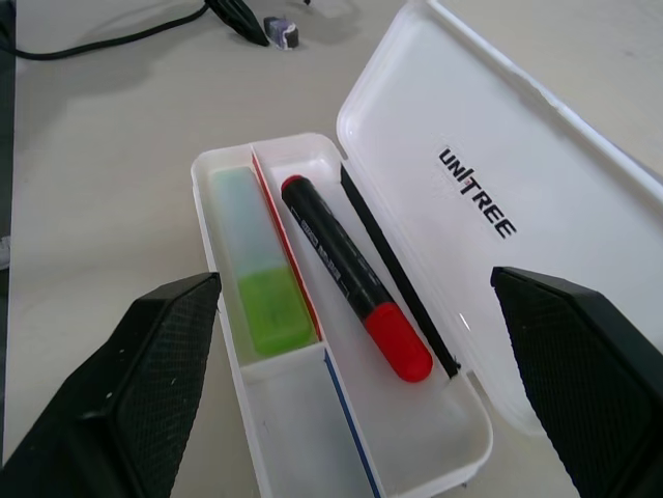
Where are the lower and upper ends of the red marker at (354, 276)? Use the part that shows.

(422, 380) and (289, 177)

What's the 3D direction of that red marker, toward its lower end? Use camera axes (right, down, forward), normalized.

(0.47, 0.73, -0.50)

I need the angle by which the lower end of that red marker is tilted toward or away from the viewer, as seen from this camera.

toward by 28 degrees

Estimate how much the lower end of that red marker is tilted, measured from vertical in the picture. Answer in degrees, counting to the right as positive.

33

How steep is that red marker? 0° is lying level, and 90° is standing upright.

2 degrees

